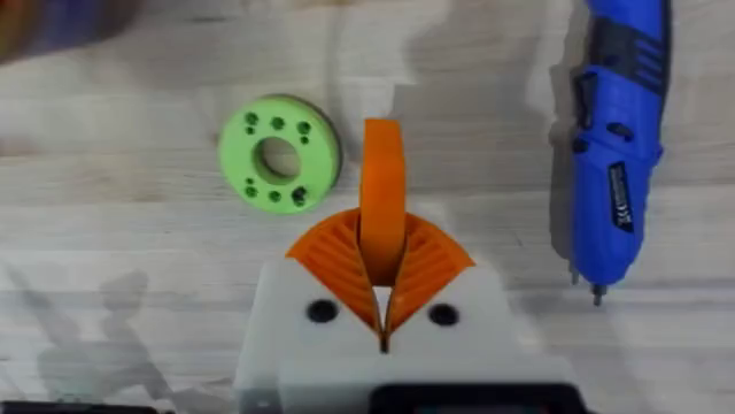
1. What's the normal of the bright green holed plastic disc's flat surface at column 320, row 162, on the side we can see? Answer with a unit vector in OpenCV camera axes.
x=-0.12, y=0.42, z=-0.90
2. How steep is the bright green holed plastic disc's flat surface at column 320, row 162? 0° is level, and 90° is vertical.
1°.
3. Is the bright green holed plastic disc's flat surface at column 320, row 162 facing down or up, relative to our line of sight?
Down.
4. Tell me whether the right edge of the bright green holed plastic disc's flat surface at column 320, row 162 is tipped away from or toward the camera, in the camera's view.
Toward the camera.
